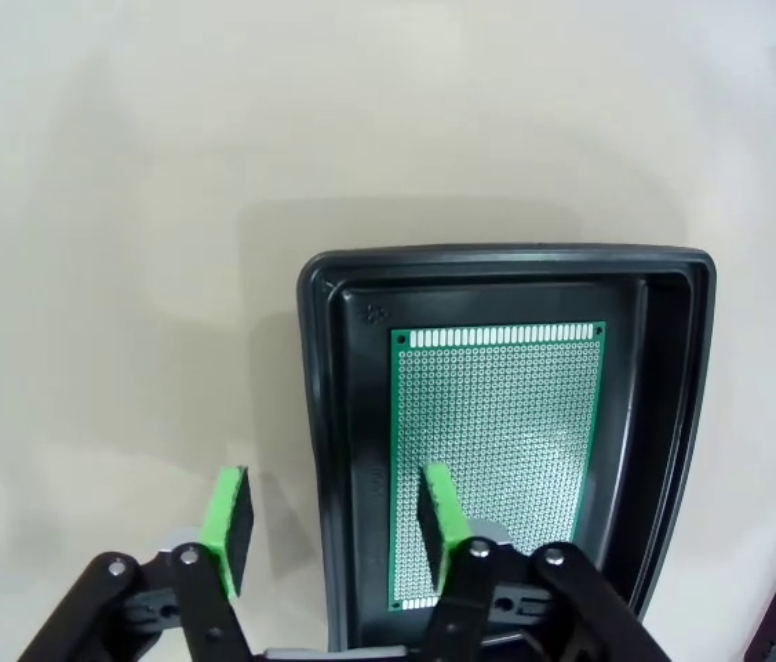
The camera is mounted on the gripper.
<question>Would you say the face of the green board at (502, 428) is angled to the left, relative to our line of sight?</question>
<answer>No</answer>
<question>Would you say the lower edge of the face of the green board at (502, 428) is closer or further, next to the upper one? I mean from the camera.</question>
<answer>Further</answer>
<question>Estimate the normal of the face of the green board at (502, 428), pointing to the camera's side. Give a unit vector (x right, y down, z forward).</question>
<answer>x=0.15, y=0.22, z=-0.96</answer>
